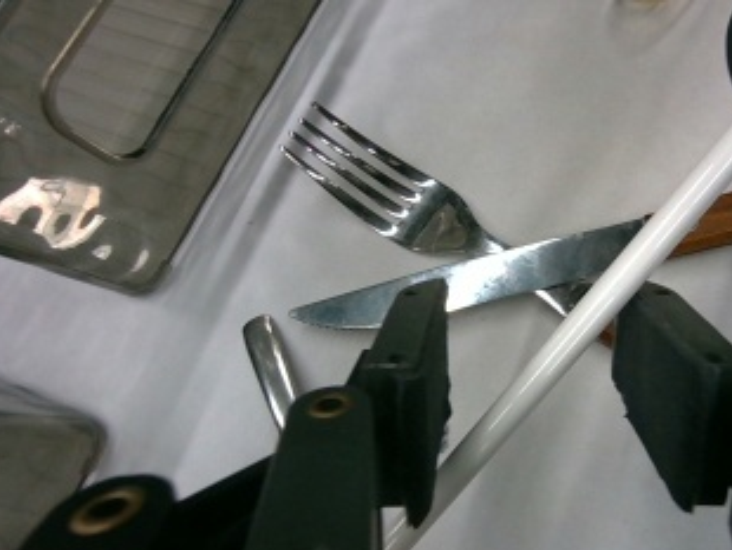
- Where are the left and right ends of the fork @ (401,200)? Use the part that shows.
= (287,137) and (505,257)
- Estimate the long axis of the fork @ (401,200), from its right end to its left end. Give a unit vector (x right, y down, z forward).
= [-0.73, -0.47, 0.49]
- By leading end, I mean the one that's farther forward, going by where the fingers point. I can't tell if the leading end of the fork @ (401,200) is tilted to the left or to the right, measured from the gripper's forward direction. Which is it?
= Left
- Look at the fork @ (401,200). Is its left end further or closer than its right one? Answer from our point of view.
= Further
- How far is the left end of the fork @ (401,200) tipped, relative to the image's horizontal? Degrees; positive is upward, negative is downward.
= 29
